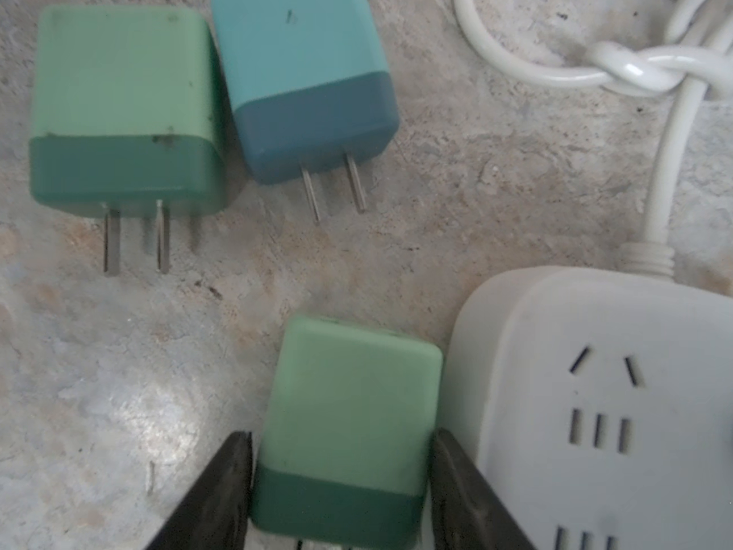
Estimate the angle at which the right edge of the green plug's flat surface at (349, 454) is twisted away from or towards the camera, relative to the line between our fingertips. 1° away
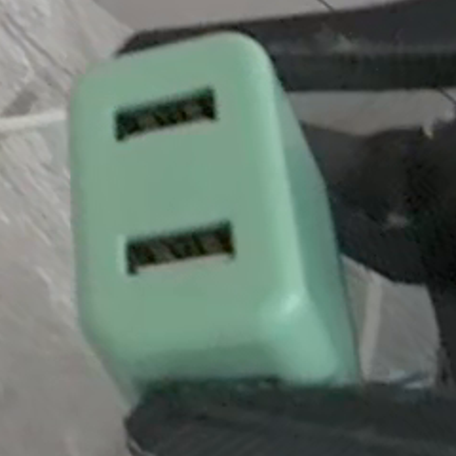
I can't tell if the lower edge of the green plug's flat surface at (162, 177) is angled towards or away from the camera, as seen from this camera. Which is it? Towards
